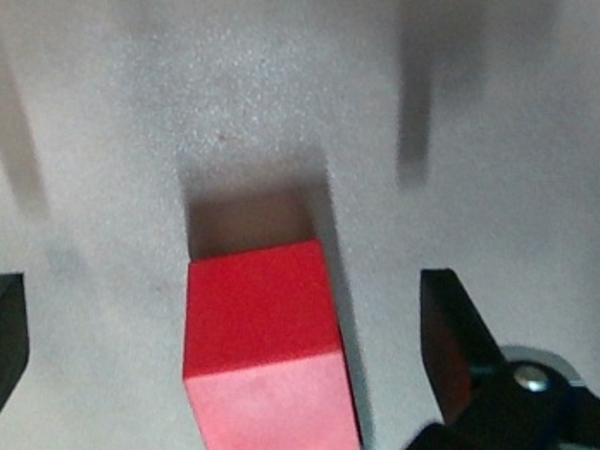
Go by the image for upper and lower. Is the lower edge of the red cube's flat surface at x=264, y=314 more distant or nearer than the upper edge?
Nearer
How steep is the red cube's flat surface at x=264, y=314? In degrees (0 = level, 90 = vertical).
90 degrees
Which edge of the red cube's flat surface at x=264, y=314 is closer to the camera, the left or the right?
Right
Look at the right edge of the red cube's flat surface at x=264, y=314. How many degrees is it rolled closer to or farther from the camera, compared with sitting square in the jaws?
9 degrees closer
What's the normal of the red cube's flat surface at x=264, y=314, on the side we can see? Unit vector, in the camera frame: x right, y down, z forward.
(-0.15, -0.74, -0.66)
